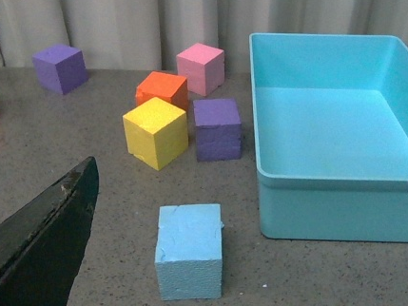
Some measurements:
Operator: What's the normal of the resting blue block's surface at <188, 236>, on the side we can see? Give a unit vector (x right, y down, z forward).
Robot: (-0.04, -0.74, -0.67)
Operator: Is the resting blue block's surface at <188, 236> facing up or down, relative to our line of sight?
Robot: up
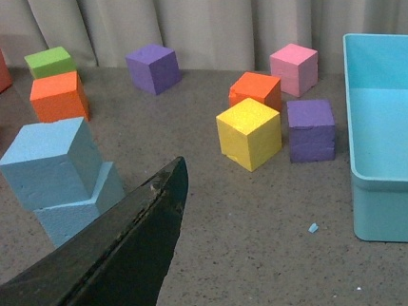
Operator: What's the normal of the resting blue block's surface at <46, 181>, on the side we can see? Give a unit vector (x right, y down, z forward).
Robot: (0.04, 0.67, -0.75)
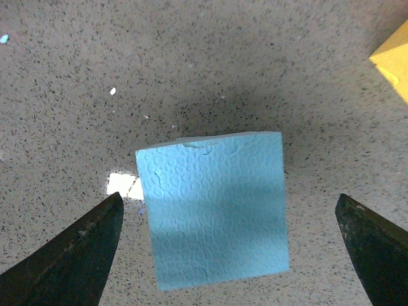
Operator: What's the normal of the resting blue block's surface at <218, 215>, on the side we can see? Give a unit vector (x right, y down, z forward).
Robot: (0.10, 0.05, -0.99)
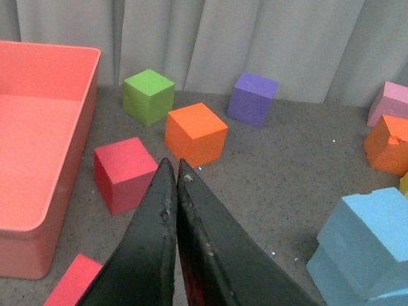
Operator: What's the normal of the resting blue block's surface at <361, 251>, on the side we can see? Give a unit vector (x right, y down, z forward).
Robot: (-0.93, 0.13, -0.35)
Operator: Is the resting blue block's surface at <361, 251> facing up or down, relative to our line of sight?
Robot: down
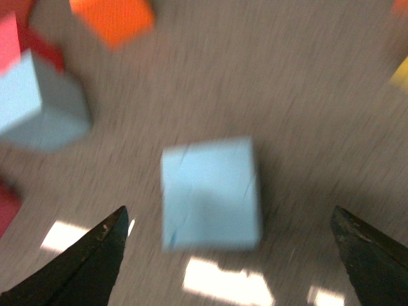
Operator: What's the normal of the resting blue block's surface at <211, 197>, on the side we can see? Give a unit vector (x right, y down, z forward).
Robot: (-0.28, -0.24, -0.93)
